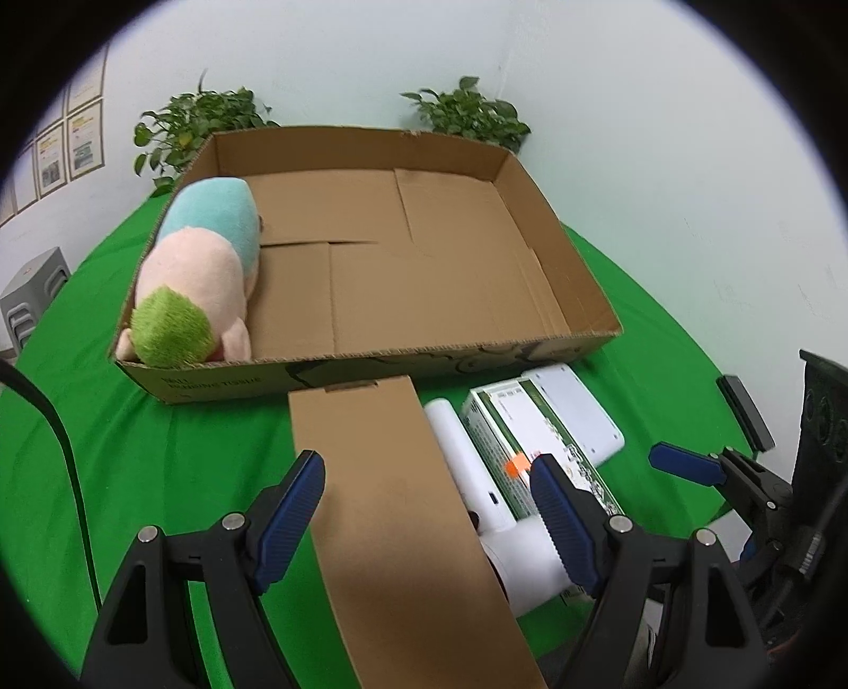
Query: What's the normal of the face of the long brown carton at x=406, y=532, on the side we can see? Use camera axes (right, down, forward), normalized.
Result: [0.18, -0.72, -0.67]
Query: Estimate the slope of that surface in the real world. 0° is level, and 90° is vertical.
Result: 1°
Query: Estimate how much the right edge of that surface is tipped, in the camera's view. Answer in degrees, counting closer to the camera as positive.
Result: -8
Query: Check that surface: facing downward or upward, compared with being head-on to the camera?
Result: up
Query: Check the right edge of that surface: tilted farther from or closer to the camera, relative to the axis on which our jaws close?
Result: farther
